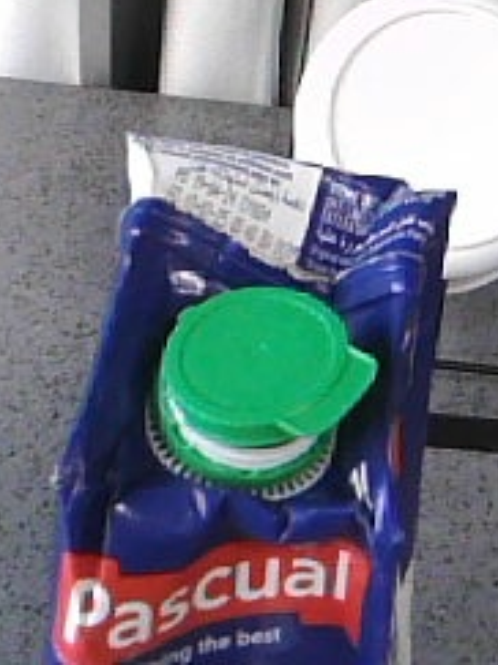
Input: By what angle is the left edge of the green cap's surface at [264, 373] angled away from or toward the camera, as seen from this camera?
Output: away from the camera by 6 deg
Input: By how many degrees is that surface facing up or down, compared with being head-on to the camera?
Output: up by 39 deg
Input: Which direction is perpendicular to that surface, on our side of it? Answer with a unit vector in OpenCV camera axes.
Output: x=-0.09, y=-0.65, z=-0.76
